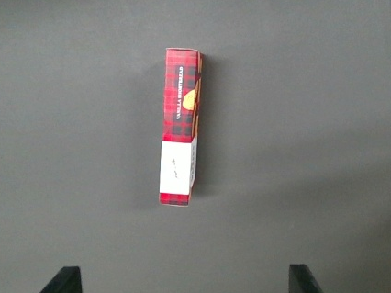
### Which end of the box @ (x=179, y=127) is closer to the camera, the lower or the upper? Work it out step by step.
Ends: lower (x=176, y=204); upper (x=183, y=49)
Axis, upper to lower (right, down, forward): (-0.05, 0.97, 0.23)
Result: upper

